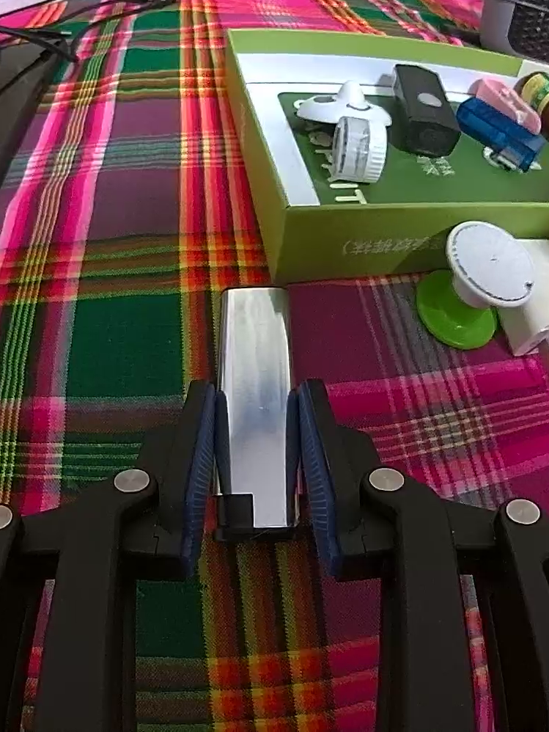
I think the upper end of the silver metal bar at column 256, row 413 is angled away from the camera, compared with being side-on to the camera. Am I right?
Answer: yes
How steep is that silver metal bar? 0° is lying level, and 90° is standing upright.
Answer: 3°
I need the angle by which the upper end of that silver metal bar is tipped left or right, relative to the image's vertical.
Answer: 3° left
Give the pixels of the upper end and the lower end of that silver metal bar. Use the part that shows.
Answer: column 250, row 287 and column 262, row 538
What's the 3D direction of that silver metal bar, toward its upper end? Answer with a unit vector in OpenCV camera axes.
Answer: [-0.06, -0.92, 0.40]
